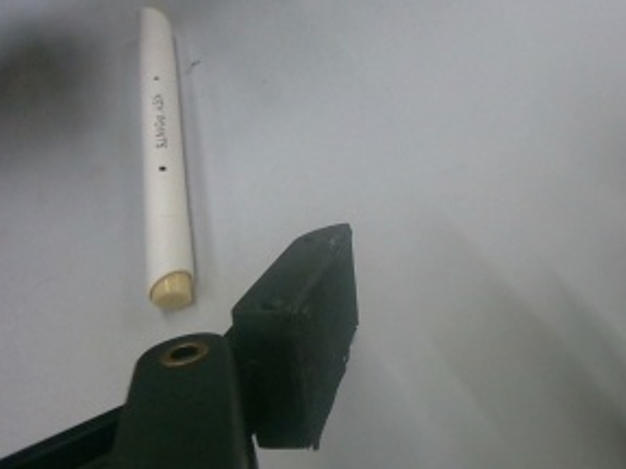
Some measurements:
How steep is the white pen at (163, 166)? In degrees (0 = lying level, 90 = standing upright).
1°
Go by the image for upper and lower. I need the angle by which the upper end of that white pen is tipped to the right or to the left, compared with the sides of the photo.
4° left
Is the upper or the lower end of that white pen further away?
upper
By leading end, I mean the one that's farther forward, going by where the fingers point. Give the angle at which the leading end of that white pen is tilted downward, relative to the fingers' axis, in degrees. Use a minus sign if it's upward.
-43
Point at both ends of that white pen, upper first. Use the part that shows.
(153, 8) and (172, 307)
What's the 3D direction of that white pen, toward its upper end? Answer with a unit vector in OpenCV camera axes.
(-0.18, -0.79, 0.58)
